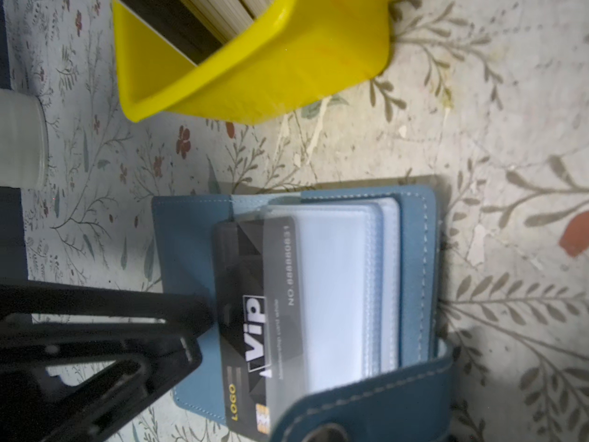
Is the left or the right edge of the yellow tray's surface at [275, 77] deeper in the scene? right
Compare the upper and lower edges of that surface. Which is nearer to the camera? upper
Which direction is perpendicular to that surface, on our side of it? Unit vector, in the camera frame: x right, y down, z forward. x=0.22, y=0.98, z=0.02
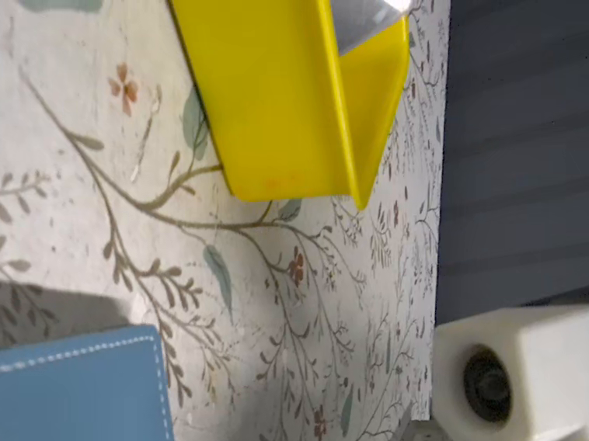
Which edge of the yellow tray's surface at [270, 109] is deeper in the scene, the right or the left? left
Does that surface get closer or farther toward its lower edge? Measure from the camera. farther
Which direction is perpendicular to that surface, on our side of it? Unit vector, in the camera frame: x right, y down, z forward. x=-0.40, y=0.58, z=-0.71
